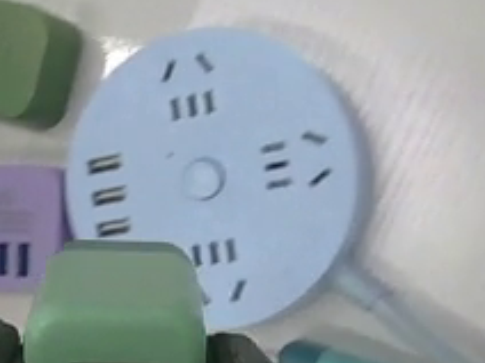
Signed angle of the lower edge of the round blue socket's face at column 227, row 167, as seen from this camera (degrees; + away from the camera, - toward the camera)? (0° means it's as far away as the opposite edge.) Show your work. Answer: Normal (right, down, forward): (-0.24, -0.07, -0.97)
Result: -5
